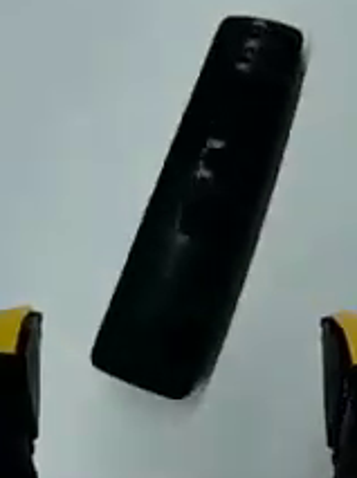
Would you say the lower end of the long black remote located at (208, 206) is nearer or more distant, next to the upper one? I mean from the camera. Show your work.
Ends: lower (144, 389); upper (266, 18)
Axis, upper to lower (right, down, forward): [-0.32, 0.94, -0.12]
Result: nearer

